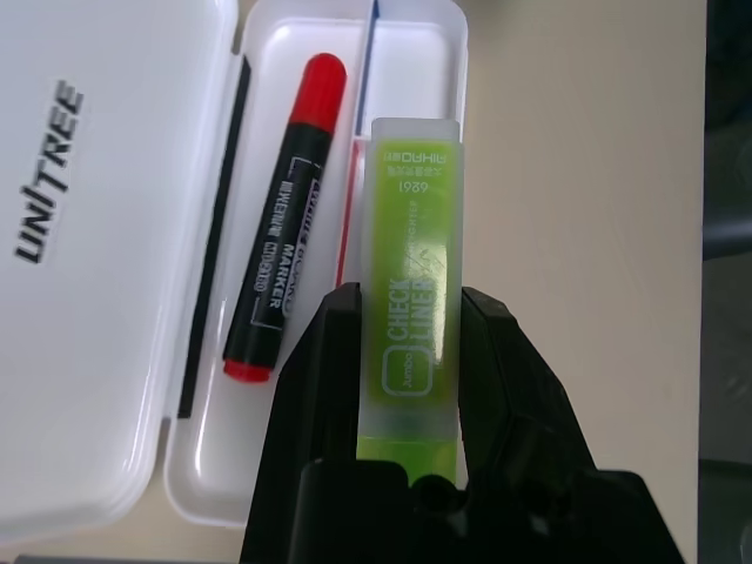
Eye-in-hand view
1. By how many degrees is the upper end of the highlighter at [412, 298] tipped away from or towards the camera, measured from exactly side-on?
away by 3 degrees
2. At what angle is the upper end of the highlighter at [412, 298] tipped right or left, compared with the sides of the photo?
right by 2 degrees
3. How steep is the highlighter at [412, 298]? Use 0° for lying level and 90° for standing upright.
7 degrees
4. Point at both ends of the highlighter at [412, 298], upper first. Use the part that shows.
[418, 119] and [405, 480]
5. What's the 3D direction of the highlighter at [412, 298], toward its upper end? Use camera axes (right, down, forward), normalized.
(0.04, -1.00, 0.08)
